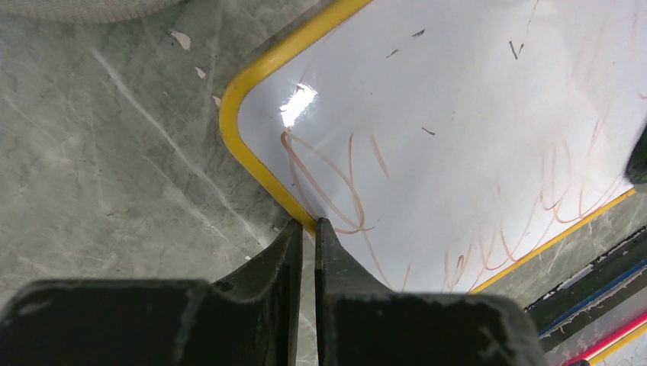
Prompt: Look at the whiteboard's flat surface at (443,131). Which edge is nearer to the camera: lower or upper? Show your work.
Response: Normal (right, down, forward): (0.29, 0.53, -0.79)
Result: upper

